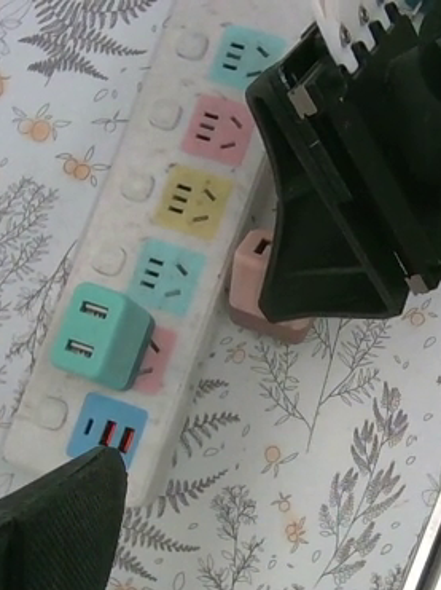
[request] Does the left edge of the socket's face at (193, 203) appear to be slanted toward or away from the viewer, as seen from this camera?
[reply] Away.
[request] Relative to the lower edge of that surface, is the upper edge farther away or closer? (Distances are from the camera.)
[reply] Farther away.
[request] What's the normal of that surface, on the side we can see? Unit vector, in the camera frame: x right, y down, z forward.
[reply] (-0.17, -0.25, -0.95)
